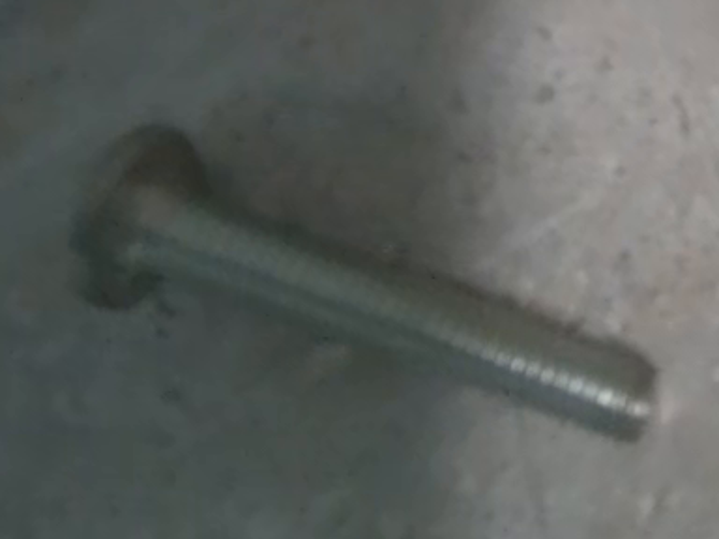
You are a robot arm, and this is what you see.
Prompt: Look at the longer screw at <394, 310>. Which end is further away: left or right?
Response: the left end

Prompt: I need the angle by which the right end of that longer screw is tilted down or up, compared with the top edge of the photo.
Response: down by 20 deg

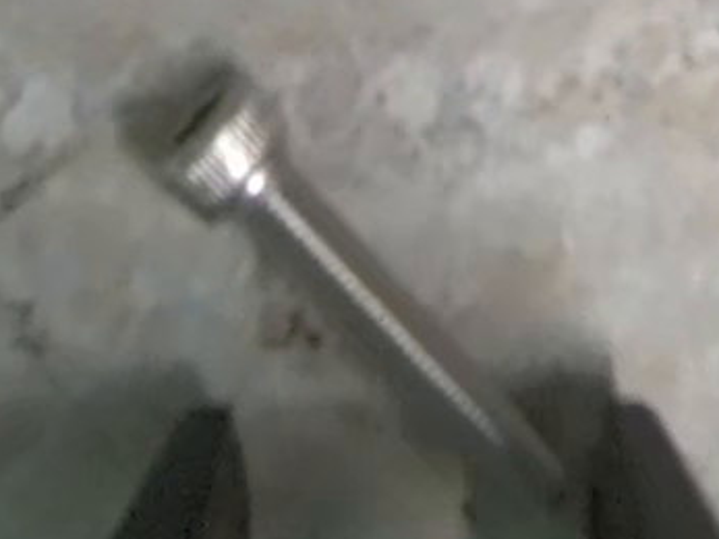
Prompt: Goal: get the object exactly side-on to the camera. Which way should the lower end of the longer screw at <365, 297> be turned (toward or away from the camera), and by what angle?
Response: turn it toward the camera by 22 deg

